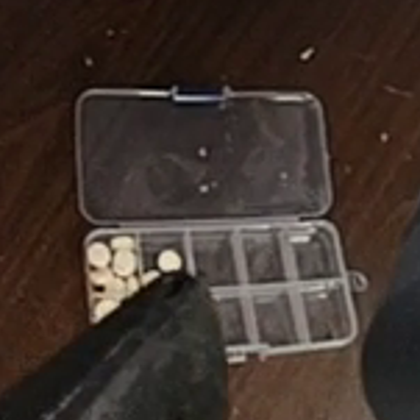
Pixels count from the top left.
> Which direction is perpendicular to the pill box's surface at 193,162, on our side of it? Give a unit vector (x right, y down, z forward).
(0.13, -0.34, -0.93)
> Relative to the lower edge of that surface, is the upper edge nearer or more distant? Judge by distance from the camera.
more distant
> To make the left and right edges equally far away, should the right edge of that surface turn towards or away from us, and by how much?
turn it 7 degrees towards us
